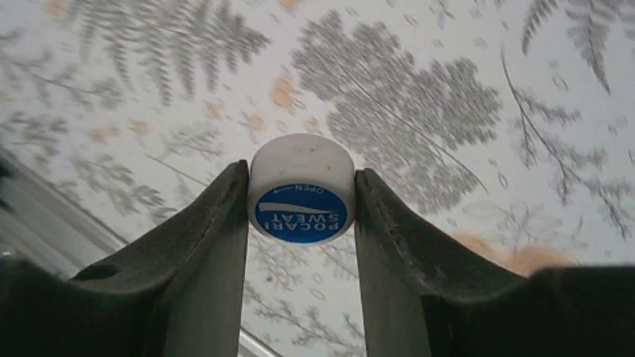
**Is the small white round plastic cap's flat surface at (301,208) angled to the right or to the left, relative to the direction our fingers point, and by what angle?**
1 degree left

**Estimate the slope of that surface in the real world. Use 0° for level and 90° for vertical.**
30 degrees

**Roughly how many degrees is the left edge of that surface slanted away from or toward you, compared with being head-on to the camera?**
2 degrees away

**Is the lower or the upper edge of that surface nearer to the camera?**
Upper

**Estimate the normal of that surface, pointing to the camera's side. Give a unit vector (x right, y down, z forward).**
x=0.00, y=0.66, z=-0.75

